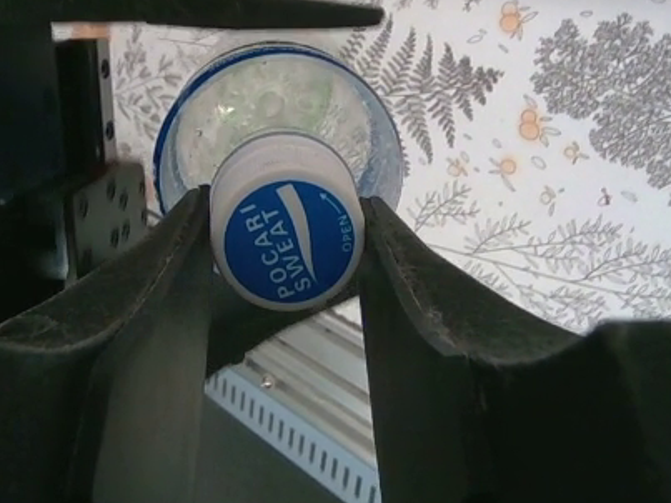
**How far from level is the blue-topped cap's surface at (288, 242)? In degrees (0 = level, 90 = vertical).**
50°

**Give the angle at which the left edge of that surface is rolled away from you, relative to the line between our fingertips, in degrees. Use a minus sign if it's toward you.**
-8

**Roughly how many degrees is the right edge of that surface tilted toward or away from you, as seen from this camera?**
8° away

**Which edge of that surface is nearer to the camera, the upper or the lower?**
upper

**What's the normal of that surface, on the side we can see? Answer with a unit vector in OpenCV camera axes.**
x=0.19, y=0.37, z=-0.91

